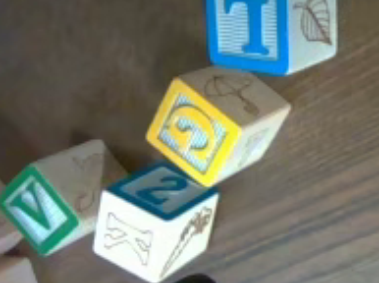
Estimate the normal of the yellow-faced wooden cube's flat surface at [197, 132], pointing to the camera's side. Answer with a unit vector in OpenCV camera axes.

(-0.64, 0.32, -0.70)

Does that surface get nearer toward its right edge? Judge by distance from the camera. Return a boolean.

true

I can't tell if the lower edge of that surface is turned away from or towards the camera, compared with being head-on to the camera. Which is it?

away

